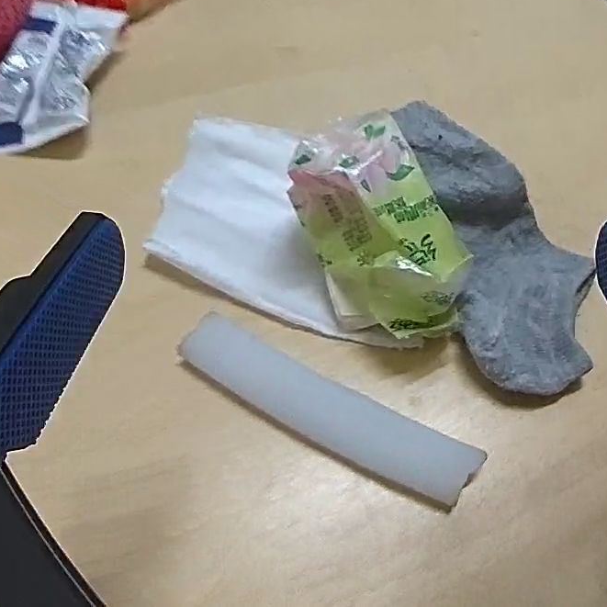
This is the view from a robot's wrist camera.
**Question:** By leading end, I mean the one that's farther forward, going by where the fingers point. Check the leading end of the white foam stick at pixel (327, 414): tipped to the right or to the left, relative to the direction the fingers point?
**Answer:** Left

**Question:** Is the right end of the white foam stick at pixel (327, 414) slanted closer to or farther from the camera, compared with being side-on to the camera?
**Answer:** Closer

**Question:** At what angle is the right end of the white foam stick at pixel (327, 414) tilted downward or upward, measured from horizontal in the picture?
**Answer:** Down by 29 degrees

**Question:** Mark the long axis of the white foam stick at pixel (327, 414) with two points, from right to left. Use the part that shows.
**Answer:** (471, 484) and (191, 328)

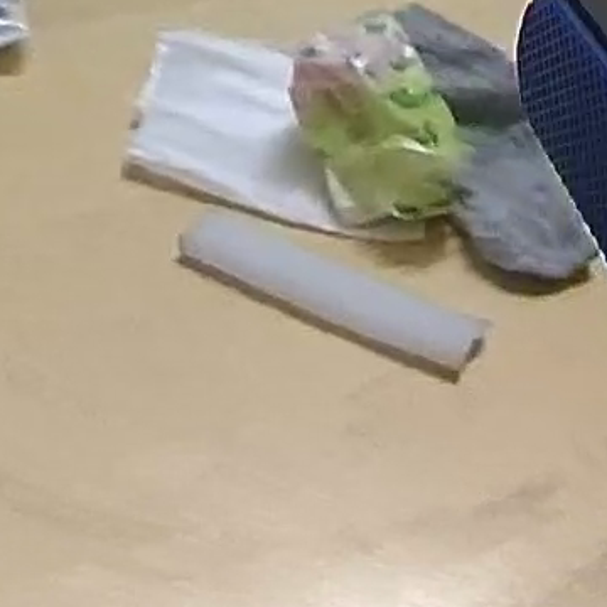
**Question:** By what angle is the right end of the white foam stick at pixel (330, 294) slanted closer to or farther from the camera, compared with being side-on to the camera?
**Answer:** Closer by 13 degrees

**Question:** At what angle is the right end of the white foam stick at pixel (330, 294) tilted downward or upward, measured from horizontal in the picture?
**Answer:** Down by 24 degrees

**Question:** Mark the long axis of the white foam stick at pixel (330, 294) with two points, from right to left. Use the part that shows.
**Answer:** (476, 355) and (187, 226)

